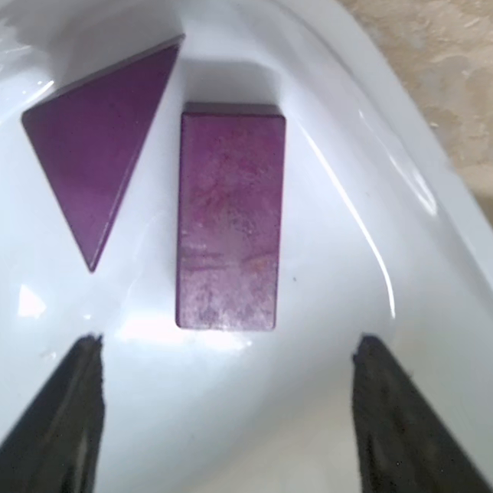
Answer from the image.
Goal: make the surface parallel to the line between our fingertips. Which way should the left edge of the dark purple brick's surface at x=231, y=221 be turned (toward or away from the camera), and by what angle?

0 degrees

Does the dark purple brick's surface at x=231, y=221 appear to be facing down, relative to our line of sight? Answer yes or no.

Yes

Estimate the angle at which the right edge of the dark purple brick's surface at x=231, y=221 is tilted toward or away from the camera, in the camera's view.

0 degrees

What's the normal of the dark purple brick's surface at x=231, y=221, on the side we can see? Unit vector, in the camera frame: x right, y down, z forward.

x=0.02, y=0.46, z=-0.89

